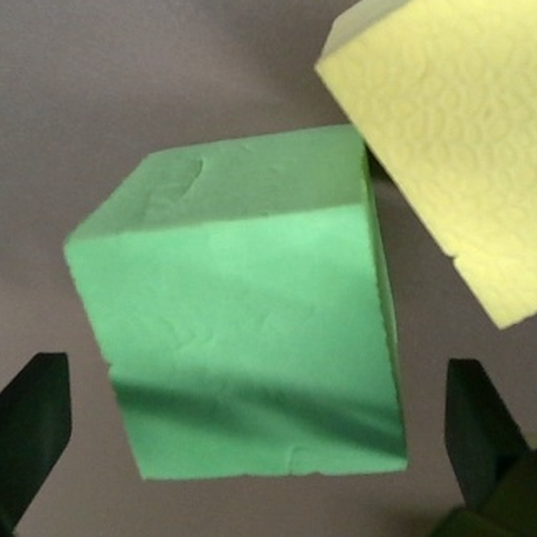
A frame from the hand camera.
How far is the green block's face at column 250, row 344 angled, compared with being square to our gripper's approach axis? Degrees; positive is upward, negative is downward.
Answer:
-11
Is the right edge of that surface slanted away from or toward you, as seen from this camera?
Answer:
toward
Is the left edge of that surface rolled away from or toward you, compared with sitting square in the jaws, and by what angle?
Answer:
6° away
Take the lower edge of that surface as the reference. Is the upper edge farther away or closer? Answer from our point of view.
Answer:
closer
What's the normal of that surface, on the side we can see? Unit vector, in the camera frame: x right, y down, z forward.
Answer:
(-0.15, 0.45, -0.88)
